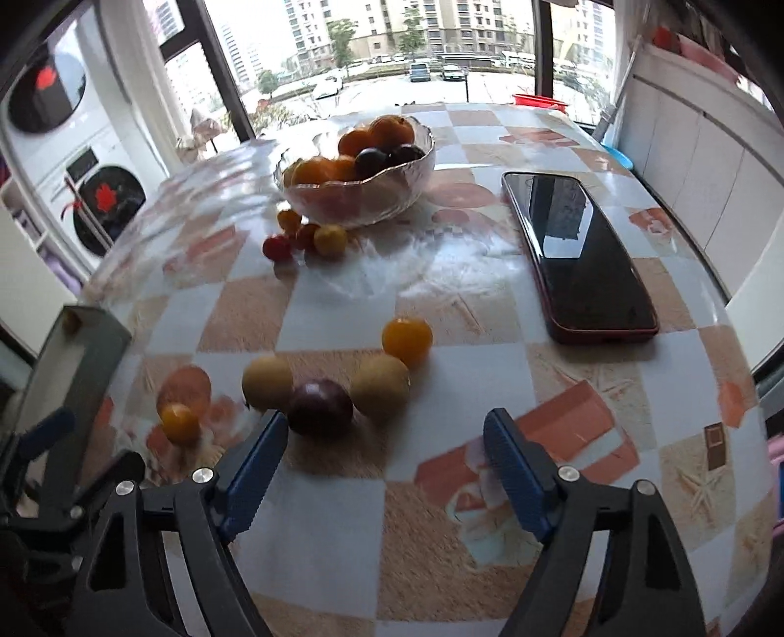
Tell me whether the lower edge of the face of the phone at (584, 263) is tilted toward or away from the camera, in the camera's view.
toward
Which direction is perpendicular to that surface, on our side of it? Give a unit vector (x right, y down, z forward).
[-0.17, -0.58, -0.80]
